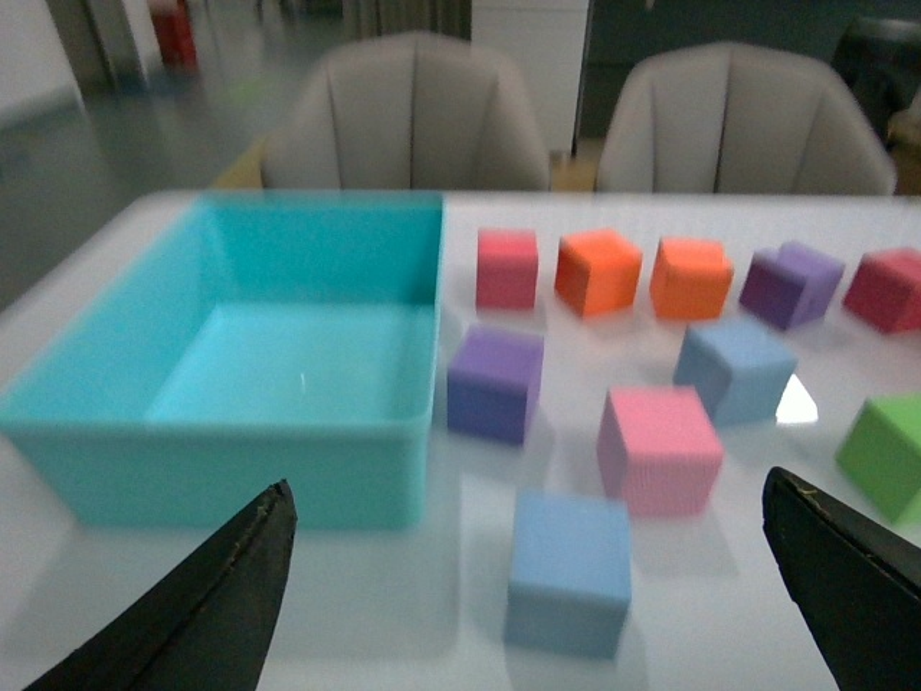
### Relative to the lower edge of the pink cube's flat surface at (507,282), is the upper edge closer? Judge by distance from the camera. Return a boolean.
true

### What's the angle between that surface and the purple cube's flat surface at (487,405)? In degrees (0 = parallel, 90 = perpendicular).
15°

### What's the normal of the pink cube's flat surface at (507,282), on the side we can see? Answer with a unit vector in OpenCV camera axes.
(-0.03, 0.60, -0.80)

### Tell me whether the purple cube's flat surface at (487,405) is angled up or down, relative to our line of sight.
down

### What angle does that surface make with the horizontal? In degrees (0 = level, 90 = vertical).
88°

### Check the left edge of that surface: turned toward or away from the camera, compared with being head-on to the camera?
away from the camera

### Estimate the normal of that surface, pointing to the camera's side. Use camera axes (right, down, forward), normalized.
(-0.29, 0.58, -0.76)

